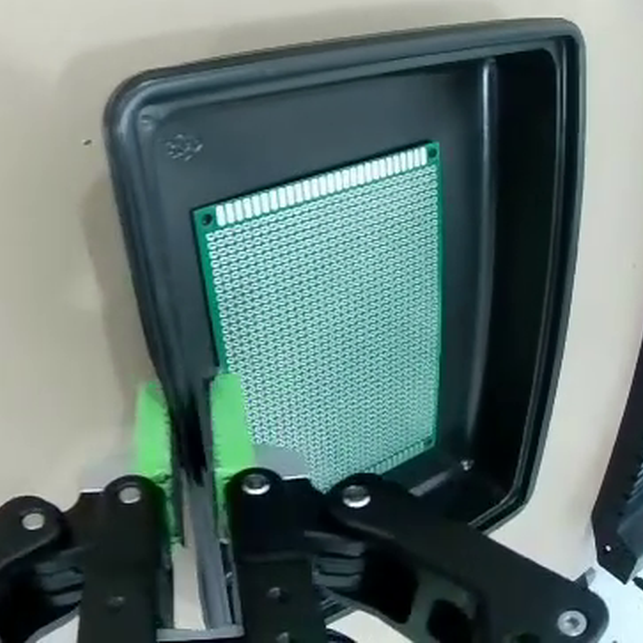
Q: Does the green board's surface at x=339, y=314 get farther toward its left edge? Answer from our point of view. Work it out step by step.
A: Normal (right, down, forward): (0.53, 0.42, -0.74)
Result: no
